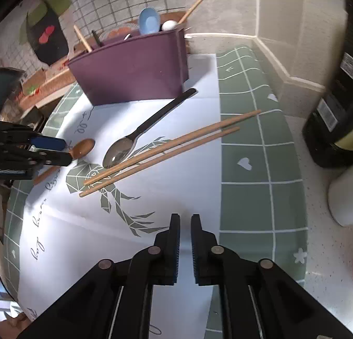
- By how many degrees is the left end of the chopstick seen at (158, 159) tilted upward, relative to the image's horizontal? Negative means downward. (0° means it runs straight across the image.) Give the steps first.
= Ends: left (79, 196); right (239, 127)
Result: -23
